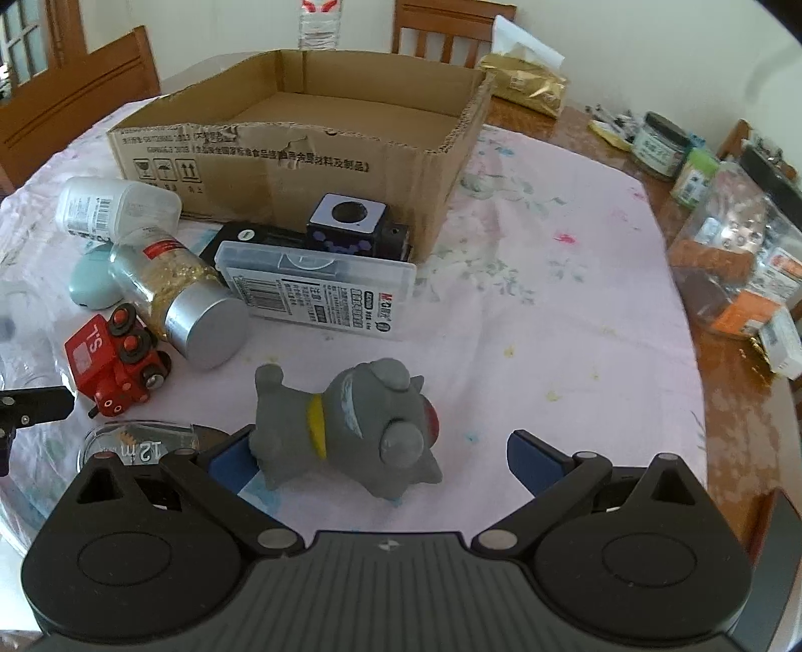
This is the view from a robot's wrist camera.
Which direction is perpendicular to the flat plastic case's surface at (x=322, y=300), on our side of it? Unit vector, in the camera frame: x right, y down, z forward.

[-0.14, 0.87, -0.46]

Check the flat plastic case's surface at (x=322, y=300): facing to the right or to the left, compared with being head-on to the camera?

Left

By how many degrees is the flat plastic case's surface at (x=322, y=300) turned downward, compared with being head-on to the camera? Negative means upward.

60

